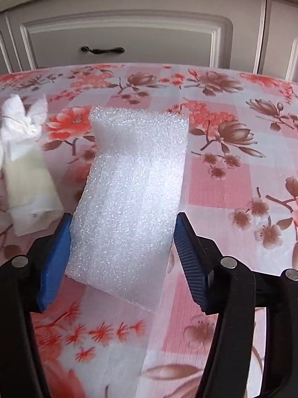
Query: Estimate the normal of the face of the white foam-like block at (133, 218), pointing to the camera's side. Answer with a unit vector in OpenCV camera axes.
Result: x=-0.01, y=-0.23, z=-0.97
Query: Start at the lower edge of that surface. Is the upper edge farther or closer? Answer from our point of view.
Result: Farther
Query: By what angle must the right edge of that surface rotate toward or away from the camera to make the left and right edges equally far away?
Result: Turn it 4 degrees away from the camera
